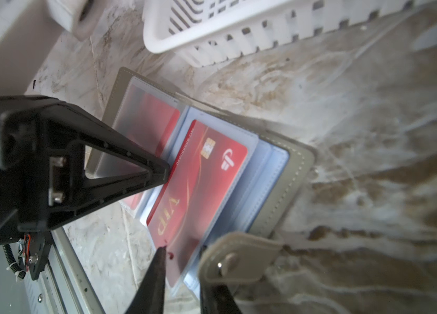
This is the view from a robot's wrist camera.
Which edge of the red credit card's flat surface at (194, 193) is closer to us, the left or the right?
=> the right edge
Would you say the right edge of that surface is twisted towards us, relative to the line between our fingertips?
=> yes
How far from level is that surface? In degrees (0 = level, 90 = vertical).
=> 8 deg
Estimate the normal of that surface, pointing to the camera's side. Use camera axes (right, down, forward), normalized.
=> [-0.52, -0.20, -0.83]
